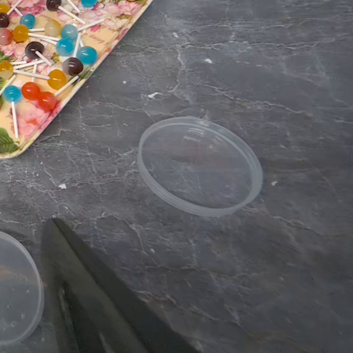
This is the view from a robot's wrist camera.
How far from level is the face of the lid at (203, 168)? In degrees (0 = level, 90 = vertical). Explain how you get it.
Normal (right, down, forward): x=0.20, y=-0.41, z=-0.89
Up: x=0.23, y=-0.40, z=-0.89
Result: 2°
